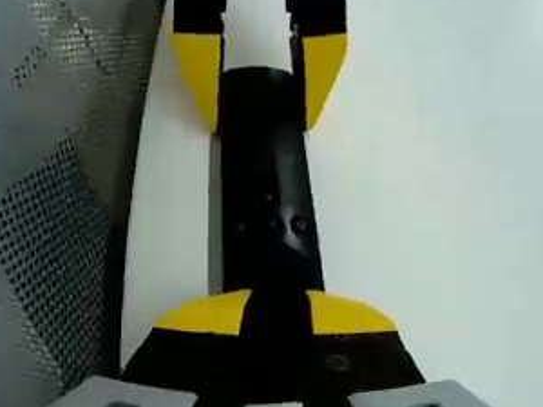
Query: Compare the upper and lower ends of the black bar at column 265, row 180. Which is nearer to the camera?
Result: lower
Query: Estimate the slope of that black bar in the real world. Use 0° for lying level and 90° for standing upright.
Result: 2°
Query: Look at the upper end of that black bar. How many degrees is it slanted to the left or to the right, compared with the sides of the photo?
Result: left by 2°
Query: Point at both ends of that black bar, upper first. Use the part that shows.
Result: column 260, row 67 and column 270, row 292
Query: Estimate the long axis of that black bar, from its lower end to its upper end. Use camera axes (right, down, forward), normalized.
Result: [-0.04, -0.90, 0.43]
